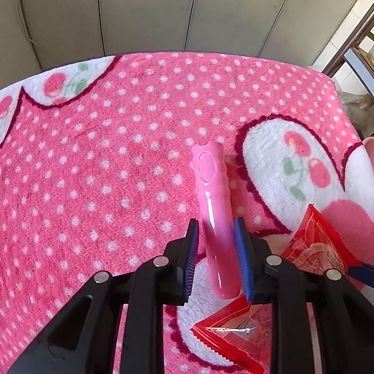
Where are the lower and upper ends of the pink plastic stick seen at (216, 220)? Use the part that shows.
(227, 298) and (207, 142)
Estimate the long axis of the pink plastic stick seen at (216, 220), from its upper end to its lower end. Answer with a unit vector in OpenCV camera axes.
[0.09, 0.97, -0.24]
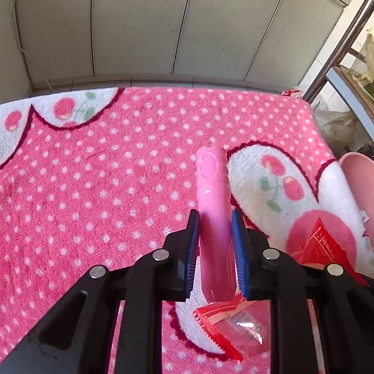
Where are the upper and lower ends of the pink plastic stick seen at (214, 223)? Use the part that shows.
(210, 144) and (219, 301)
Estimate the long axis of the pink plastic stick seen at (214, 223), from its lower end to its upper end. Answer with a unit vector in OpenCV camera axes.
[-0.01, -0.96, 0.27]
